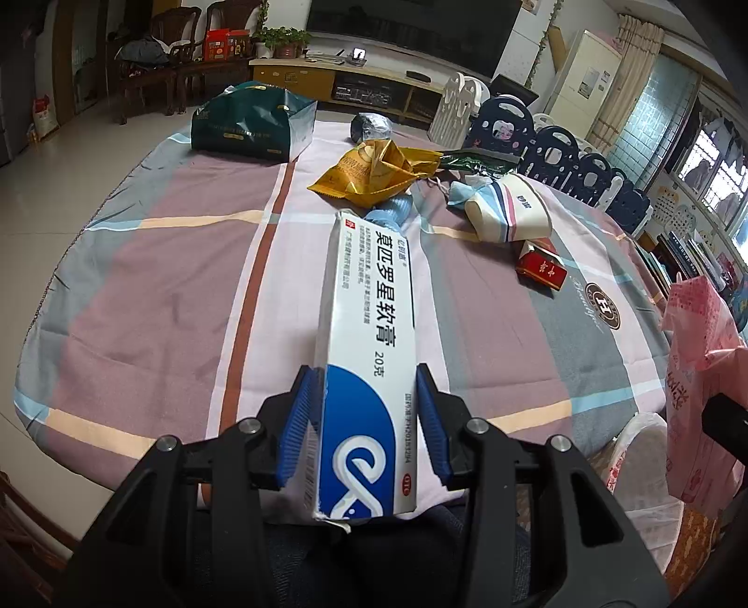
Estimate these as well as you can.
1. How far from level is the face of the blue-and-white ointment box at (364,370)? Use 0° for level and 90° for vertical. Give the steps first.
Normal (right, down, forward): (0.48, -0.41, -0.77)
Up: (0.24, -0.58, -0.78)
Result: 17 deg
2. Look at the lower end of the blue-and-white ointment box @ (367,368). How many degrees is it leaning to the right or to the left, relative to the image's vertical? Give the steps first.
Ends: lower (364,521); upper (369,212)
Result: to the left by 1 deg
